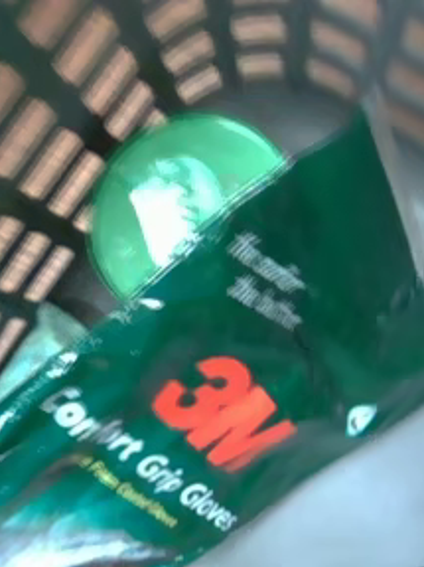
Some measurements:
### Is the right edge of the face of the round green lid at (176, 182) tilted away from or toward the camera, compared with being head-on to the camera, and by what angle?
14 degrees toward

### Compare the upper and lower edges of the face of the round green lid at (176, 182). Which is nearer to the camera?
lower

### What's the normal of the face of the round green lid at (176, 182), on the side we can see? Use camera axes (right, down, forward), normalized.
x=-0.18, y=-0.14, z=-0.97

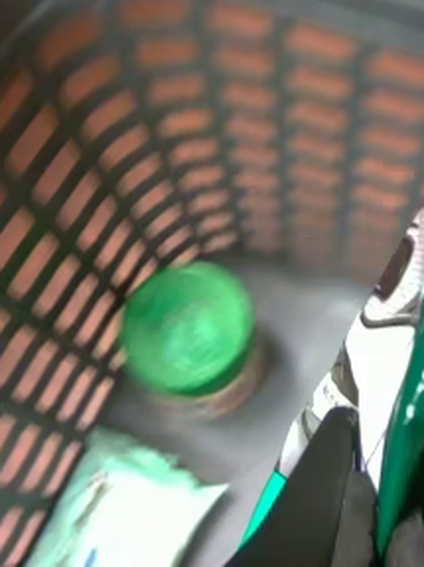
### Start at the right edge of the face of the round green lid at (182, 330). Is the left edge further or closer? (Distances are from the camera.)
further

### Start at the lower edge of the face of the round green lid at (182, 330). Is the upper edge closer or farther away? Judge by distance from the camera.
farther away

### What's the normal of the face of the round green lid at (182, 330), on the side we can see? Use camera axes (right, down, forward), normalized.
x=-0.21, y=-0.29, z=-0.93

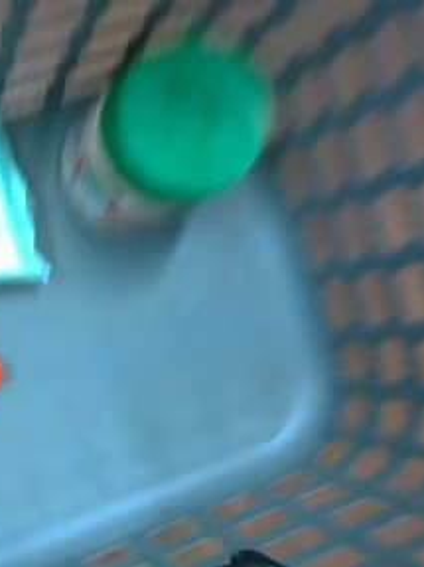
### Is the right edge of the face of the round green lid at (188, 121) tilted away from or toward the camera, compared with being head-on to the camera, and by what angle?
22 degrees away

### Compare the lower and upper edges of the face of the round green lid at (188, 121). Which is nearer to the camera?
lower

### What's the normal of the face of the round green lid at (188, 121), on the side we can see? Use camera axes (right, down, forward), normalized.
x=0.39, y=-0.12, z=-0.91

